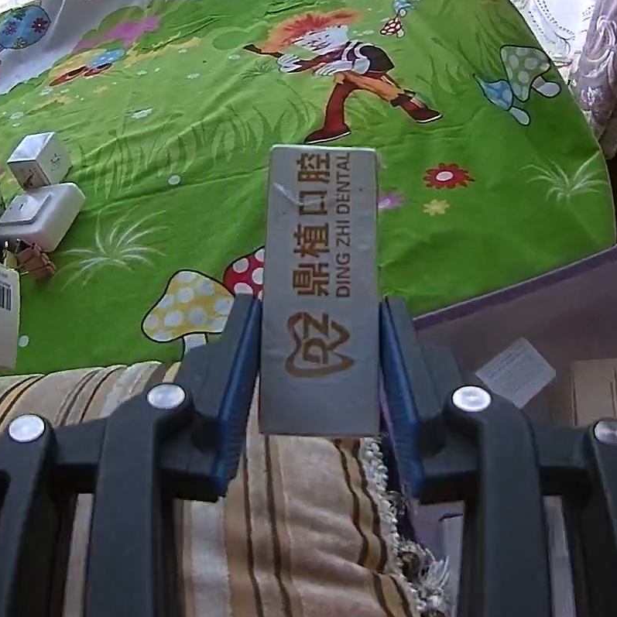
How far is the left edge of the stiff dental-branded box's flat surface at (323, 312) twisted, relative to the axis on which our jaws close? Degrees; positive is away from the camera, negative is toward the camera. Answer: 1
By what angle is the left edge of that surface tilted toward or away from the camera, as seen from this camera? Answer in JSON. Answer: {"direction": "none", "degrees": 0}
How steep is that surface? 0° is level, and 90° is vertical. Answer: 23°
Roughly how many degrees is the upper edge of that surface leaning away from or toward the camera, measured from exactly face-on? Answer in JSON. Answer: {"direction": "away", "degrees": 8}
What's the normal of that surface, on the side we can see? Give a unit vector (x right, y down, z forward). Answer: [-0.04, -0.14, -0.99]
